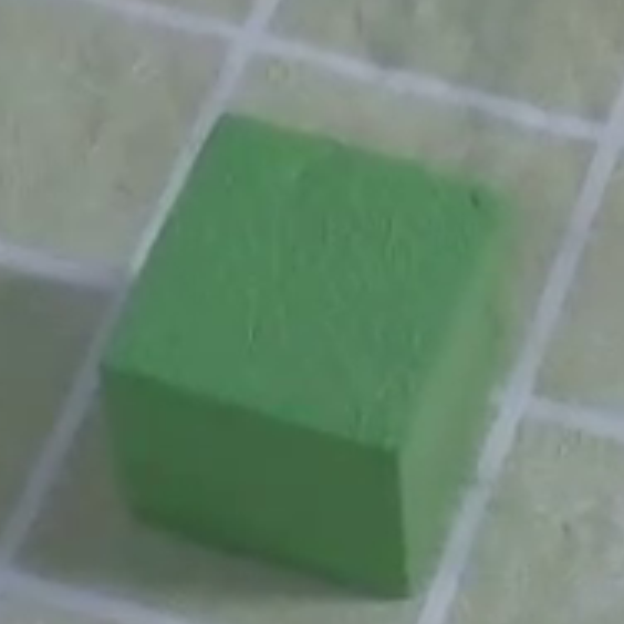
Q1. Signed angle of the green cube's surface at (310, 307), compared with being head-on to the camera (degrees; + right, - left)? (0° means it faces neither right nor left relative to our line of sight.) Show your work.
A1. Normal (right, down, forward): (-0.03, -0.54, -0.84)
Result: -2

